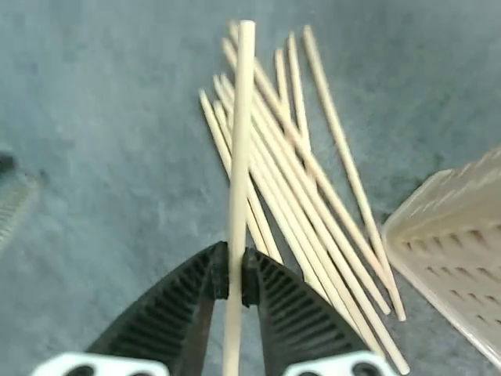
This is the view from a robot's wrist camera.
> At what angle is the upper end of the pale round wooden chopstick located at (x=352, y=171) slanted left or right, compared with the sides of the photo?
Left by 19 degrees.
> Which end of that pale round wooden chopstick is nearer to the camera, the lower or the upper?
Lower.
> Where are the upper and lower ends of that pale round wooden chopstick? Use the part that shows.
(x=302, y=28) and (x=404, y=320)
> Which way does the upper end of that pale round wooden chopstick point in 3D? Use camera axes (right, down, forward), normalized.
[-0.26, -0.94, 0.23]
